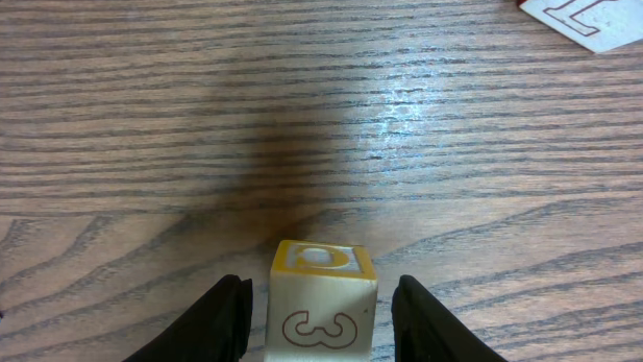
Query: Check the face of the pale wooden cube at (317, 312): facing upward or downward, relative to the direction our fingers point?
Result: upward
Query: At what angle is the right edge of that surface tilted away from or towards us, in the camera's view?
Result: 1° away from us
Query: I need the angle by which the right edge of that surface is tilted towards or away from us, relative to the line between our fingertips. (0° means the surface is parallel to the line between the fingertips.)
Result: 0°
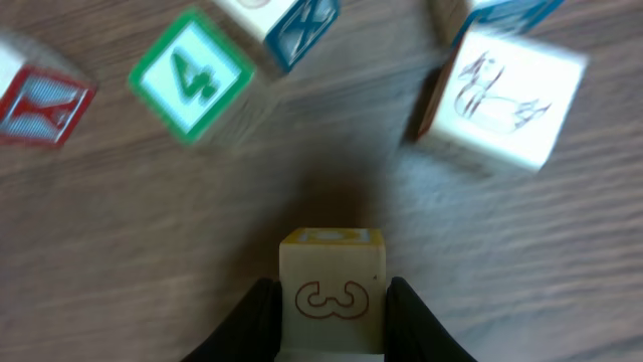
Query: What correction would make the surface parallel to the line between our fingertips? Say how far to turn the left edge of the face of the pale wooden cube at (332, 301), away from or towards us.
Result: turn it 7° towards us
